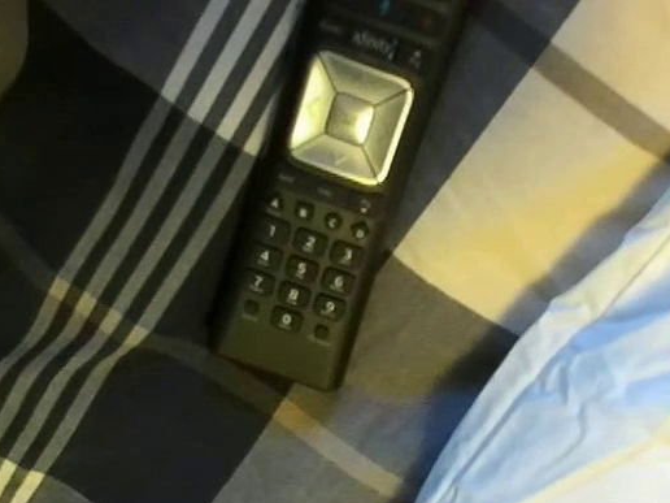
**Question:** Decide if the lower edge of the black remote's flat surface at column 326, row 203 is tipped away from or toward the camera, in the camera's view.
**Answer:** away from the camera

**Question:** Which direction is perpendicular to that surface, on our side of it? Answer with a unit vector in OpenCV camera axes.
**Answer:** (-0.12, 0.32, -0.94)

